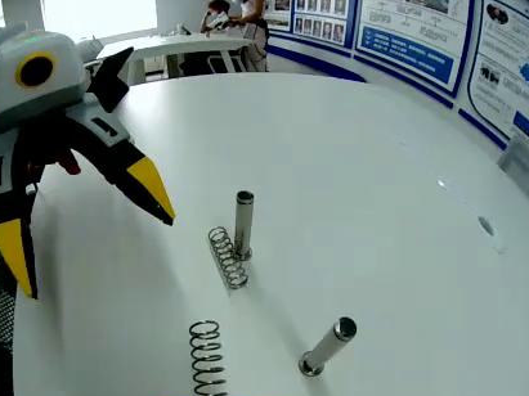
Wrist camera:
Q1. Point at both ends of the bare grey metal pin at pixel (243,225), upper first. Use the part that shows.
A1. (245,191) and (240,260)

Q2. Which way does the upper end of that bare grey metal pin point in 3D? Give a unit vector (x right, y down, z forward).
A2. x=0.10, y=-0.78, z=-0.62

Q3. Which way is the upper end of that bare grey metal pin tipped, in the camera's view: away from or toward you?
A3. toward me

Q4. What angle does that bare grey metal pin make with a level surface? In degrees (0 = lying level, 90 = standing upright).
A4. 89 deg

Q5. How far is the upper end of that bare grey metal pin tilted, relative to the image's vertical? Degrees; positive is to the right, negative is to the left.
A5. 4

